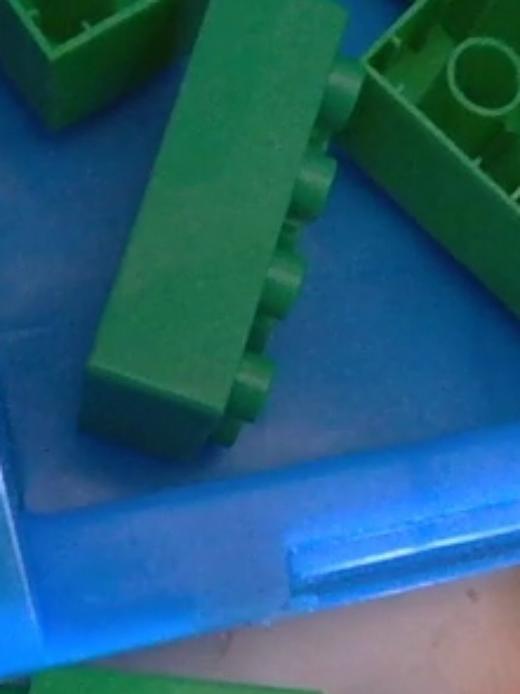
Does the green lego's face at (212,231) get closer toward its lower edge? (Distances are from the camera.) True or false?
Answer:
True.
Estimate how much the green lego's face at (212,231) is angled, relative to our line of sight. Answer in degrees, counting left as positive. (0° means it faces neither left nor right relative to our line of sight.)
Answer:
-8
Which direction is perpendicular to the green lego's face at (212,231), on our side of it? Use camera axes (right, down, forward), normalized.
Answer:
(0.17, -0.34, -0.92)
